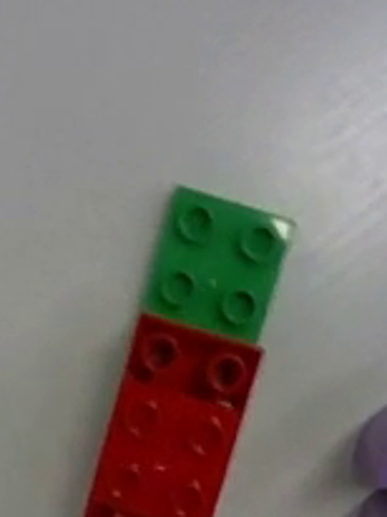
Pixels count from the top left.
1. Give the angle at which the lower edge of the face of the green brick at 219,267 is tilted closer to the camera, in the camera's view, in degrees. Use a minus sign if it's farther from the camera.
6
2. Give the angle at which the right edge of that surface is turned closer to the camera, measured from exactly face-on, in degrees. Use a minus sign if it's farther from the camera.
-7
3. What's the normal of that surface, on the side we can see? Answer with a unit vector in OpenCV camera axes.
(0.09, -0.12, -0.99)
